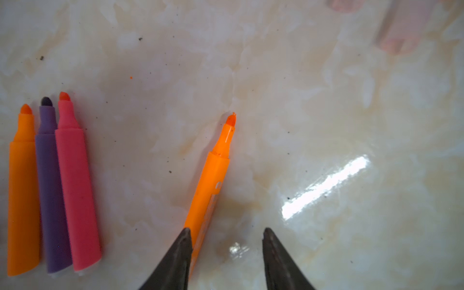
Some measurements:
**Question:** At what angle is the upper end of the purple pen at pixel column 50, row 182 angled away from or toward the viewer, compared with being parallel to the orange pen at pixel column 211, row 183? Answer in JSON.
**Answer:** {"direction": "away", "degrees": 19}

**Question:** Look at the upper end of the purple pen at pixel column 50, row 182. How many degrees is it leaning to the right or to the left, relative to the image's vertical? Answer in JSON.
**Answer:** {"direction": "left", "degrees": 5}

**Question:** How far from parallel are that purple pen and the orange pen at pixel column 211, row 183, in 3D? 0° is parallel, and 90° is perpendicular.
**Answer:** 24°

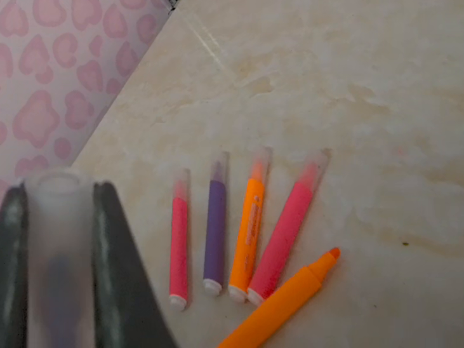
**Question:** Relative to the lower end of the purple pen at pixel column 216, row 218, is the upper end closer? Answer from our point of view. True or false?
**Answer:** False

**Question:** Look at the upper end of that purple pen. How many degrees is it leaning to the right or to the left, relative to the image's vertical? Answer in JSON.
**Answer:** {"direction": "right", "degrees": 3}

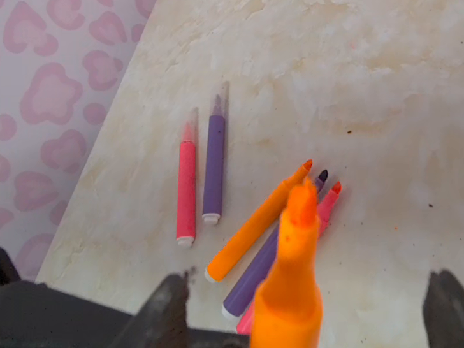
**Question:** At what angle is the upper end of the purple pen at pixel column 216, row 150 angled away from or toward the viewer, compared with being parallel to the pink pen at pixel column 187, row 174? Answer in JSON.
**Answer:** {"direction": "toward", "degrees": 6}

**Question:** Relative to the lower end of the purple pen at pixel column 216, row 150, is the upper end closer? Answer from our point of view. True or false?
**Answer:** False

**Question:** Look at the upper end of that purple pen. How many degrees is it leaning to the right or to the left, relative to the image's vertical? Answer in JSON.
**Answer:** {"direction": "right", "degrees": 4}

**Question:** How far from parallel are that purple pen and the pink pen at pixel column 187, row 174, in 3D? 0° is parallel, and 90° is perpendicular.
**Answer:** 7°

